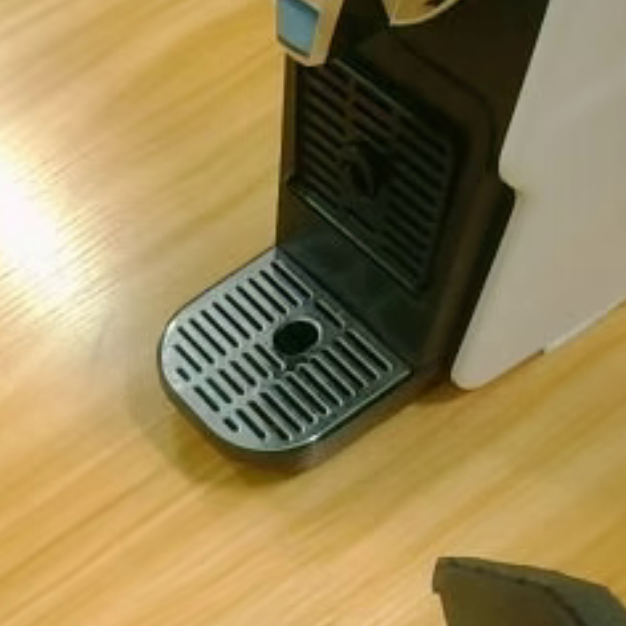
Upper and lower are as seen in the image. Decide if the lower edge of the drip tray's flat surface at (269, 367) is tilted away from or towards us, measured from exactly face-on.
Towards

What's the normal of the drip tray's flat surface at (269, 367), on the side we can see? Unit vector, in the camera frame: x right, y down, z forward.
[0.04, -0.66, -0.75]

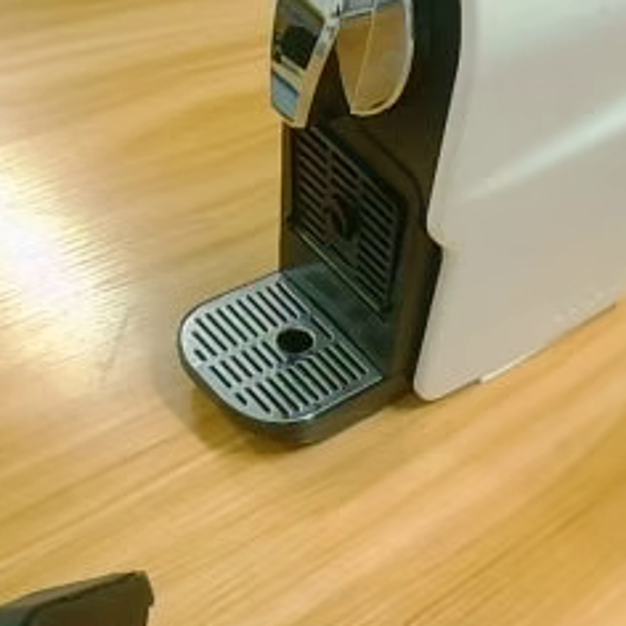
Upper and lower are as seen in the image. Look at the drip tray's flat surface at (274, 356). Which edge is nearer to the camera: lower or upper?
Lower

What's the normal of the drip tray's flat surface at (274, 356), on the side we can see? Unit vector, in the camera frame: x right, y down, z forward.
[0.11, -0.72, -0.68]

